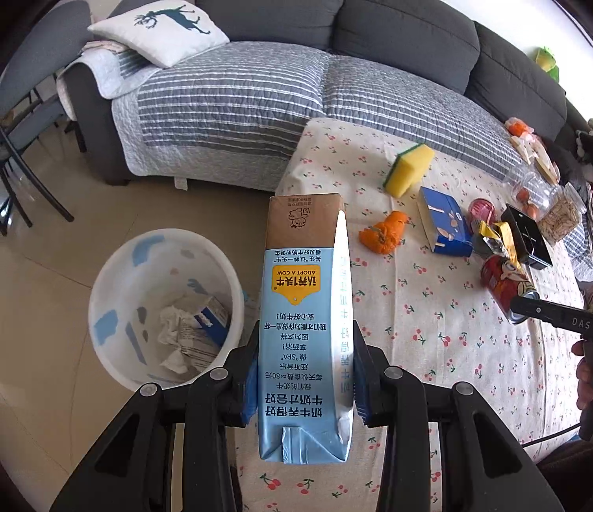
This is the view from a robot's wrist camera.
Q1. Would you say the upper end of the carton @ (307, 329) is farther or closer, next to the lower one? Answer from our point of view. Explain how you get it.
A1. Ends: upper (311, 193); lower (303, 463)
Axis, lower to upper (right, down, forward): x=0.05, y=-0.91, z=0.42
Result: farther

